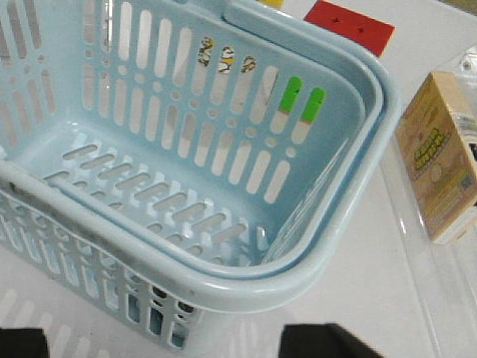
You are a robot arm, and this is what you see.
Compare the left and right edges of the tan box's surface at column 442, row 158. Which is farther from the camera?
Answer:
The left edge.
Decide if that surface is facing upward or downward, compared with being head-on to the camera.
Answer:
Upward.
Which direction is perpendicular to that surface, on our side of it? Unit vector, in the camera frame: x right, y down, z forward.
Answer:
(-0.97, -0.08, -0.22)
